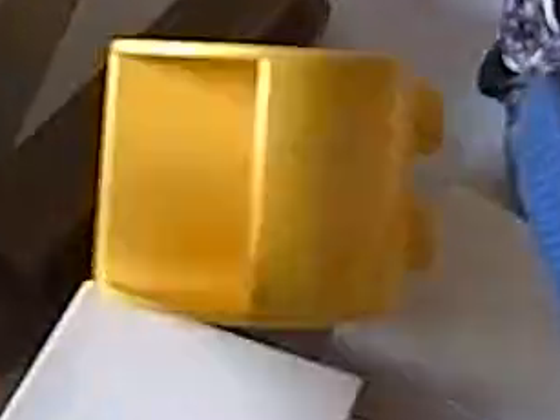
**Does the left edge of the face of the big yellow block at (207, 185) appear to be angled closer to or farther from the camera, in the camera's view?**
Farther from the camera

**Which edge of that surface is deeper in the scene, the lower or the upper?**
The lower edge

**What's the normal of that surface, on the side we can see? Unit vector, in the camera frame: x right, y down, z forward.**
[-0.17, 0.20, -0.96]

